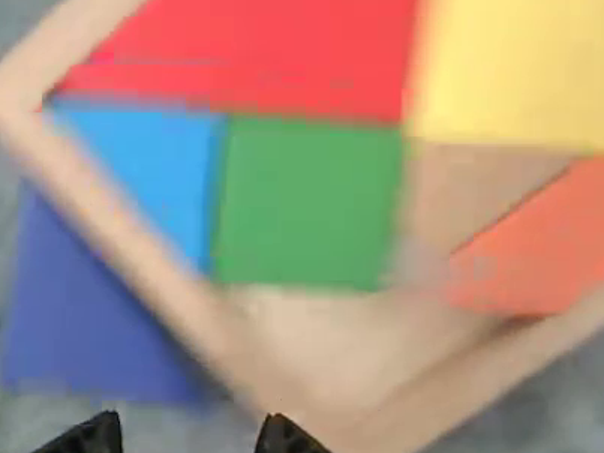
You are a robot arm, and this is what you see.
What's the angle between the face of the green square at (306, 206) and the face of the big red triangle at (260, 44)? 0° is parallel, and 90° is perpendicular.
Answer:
1°
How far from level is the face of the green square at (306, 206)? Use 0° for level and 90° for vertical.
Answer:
1°
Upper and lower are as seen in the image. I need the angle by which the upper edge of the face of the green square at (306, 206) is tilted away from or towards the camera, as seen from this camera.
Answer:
towards by 9°
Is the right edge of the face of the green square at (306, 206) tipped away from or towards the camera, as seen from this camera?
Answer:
away
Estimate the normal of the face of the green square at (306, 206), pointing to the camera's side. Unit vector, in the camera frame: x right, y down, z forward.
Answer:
(0.24, 0.18, -0.95)
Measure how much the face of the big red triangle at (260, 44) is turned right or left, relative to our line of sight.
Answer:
right by 10°
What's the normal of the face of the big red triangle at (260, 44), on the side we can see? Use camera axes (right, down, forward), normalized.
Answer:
(0.23, 0.17, -0.96)
